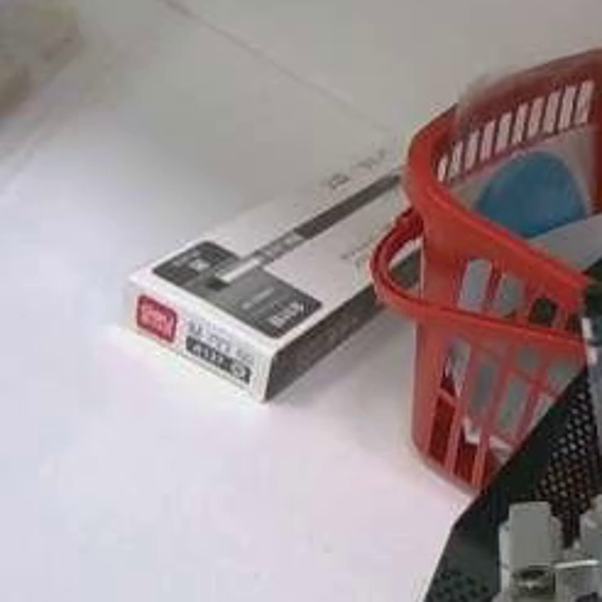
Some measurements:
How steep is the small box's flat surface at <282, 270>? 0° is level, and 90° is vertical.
0°
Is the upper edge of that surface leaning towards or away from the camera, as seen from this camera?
away
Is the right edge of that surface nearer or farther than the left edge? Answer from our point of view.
farther
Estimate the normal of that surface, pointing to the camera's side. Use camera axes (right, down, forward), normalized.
x=0.14, y=-0.75, z=-0.65
